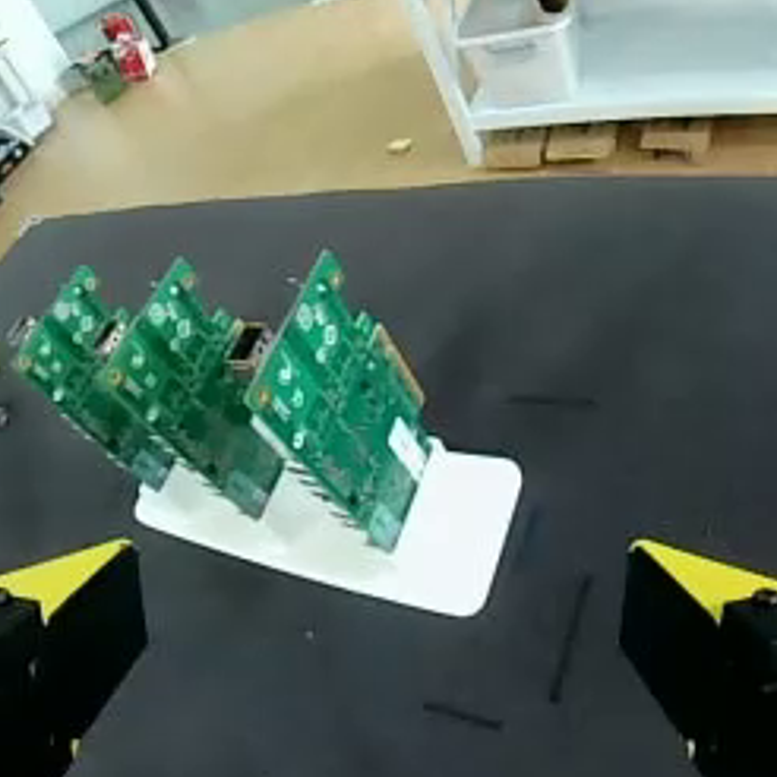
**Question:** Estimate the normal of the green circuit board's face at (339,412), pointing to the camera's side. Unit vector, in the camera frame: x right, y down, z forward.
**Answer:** x=0.85, y=0.12, z=-0.52

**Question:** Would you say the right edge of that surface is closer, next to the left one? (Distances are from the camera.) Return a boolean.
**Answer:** false

